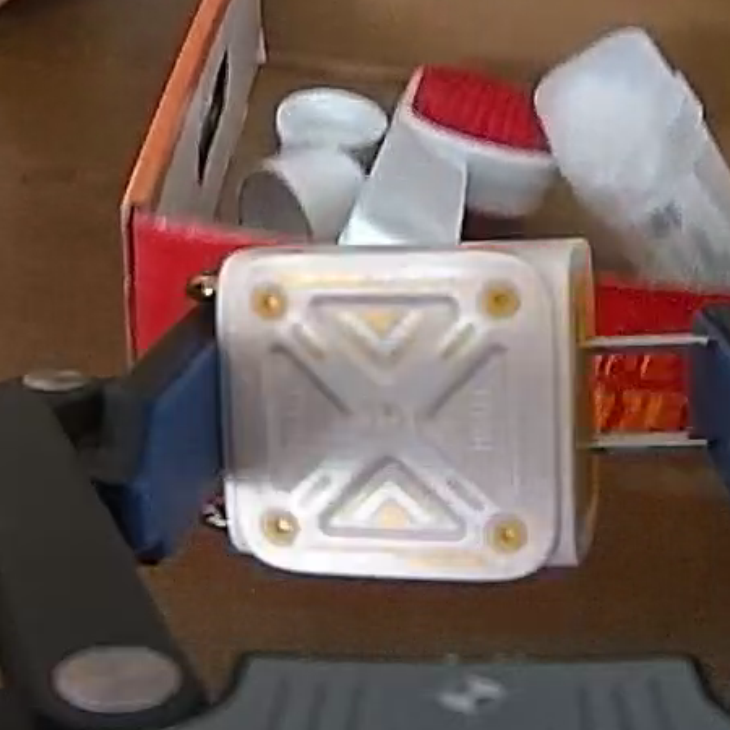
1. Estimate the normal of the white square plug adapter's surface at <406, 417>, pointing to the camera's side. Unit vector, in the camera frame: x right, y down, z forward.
x=-0.14, y=0.16, z=-0.98
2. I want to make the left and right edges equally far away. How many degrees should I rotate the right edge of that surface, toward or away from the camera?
turn it away from the camera by 6 degrees
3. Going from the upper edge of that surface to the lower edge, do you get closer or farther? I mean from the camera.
farther
